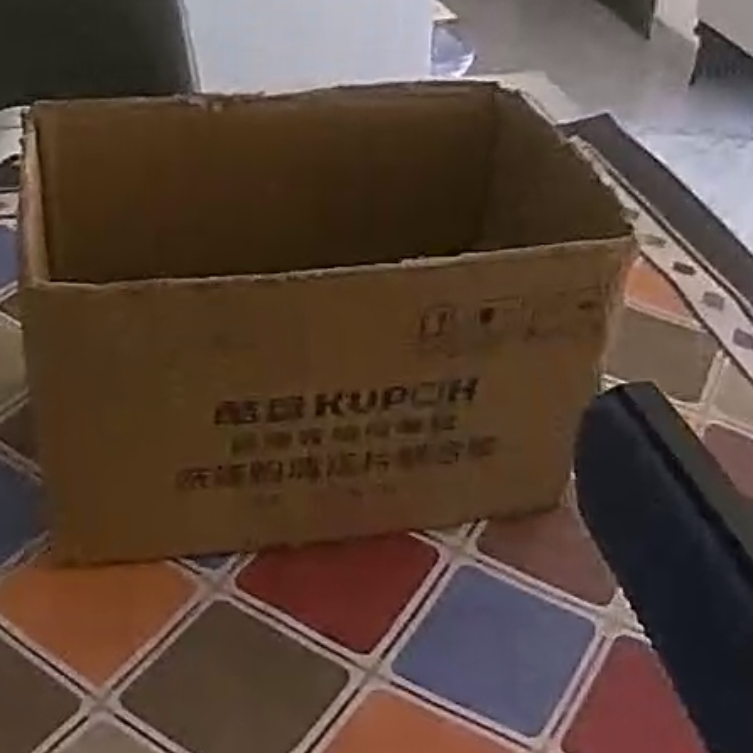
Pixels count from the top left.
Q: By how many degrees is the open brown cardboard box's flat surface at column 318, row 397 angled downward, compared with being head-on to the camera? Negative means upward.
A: 43
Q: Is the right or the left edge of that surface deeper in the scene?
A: right
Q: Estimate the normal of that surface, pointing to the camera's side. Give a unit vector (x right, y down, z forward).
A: x=0.24, y=0.65, z=-0.72
